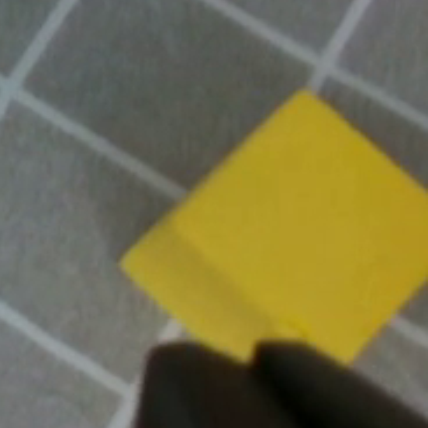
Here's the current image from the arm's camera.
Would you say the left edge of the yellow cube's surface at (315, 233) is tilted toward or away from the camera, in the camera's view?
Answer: Toward
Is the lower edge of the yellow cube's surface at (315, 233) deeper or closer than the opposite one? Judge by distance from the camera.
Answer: Closer
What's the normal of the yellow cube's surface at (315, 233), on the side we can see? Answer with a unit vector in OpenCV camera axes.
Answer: (0.29, -0.25, -0.92)
